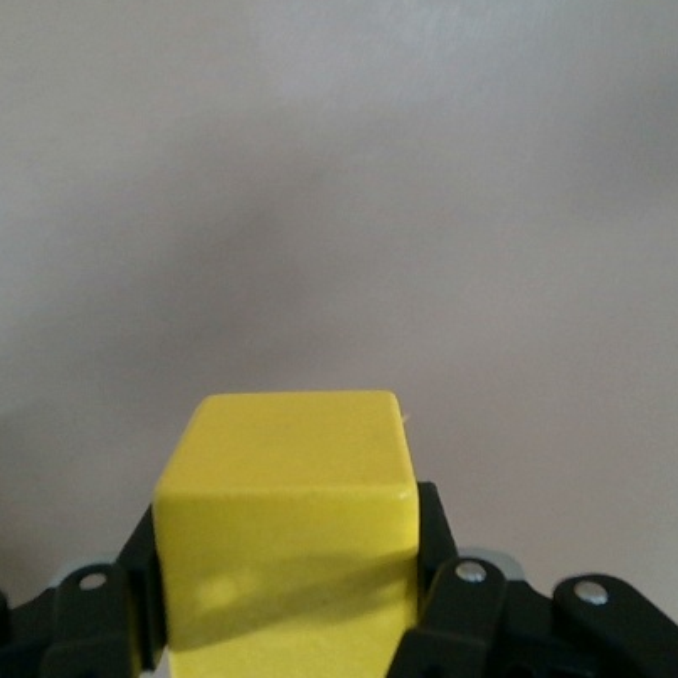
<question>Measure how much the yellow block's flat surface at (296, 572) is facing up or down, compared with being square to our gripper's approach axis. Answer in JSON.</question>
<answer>{"direction": "down", "degrees": 2}</answer>
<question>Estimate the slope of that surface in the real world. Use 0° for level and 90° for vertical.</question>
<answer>7°</answer>
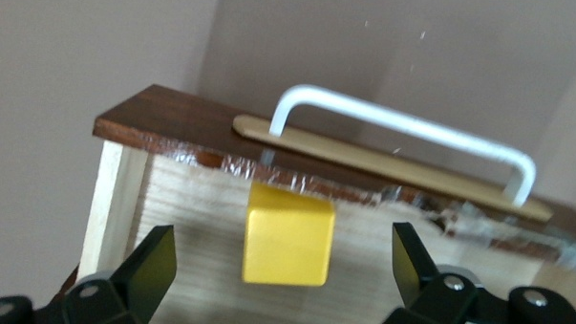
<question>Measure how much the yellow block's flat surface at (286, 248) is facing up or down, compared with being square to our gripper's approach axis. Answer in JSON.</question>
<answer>{"direction": "down", "degrees": 9}</answer>
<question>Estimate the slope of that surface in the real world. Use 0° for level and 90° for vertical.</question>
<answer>1°</answer>
